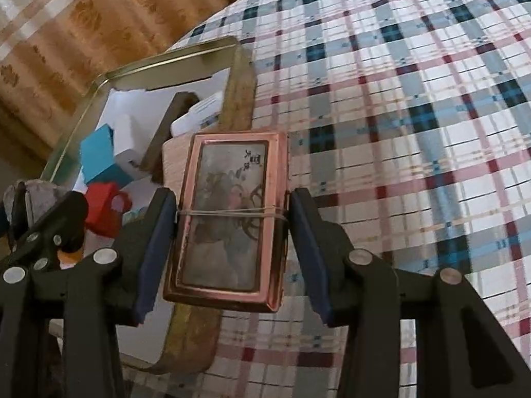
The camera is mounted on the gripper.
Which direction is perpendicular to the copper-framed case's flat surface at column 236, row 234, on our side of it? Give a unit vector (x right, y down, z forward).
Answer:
[-0.02, -0.38, -0.92]
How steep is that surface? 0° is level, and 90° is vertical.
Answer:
21°
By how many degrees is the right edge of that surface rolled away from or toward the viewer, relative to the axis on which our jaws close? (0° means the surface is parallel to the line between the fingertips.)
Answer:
7° toward the viewer
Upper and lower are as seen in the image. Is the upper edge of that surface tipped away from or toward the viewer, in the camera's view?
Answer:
away from the viewer
